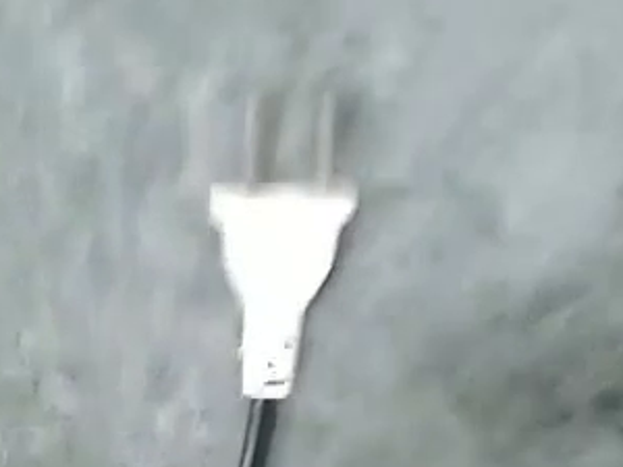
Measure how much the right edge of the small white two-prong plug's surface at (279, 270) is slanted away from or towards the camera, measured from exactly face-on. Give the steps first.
Normal (right, down, forward): (0.15, 0.20, -0.97)
Result: 7° away from the camera.

